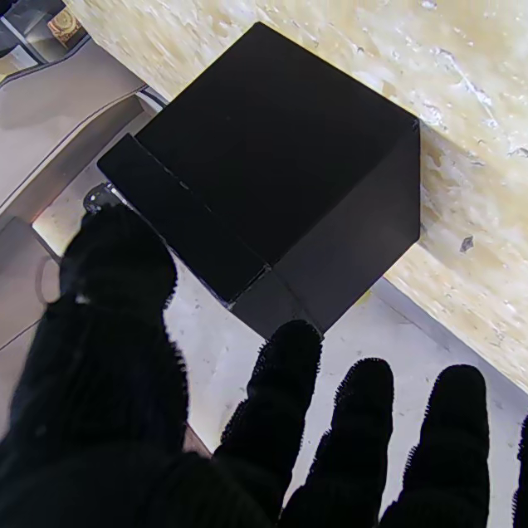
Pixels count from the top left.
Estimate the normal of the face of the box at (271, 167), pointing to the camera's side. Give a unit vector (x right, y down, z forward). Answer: x=-0.29, y=-0.40, z=-0.87
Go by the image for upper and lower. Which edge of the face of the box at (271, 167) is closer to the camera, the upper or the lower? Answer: Lower.
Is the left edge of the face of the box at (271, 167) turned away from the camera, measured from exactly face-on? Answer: Yes.
